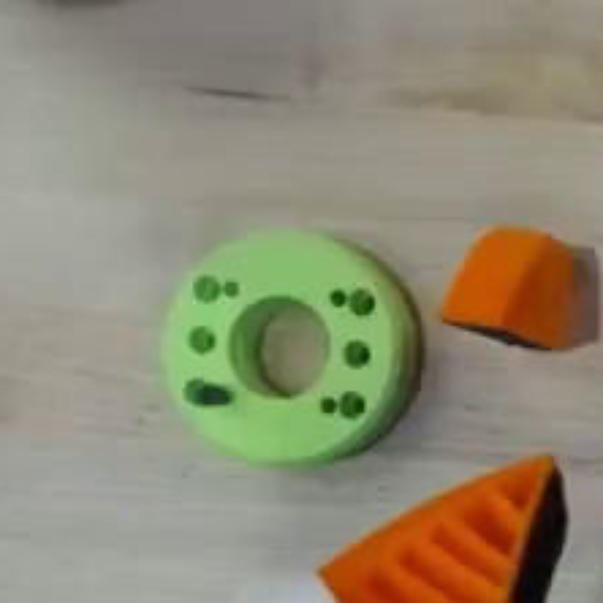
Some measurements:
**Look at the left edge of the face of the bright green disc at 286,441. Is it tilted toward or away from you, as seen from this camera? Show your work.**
Normal (right, down, forward): [-0.43, -0.12, -0.89]
Result: away

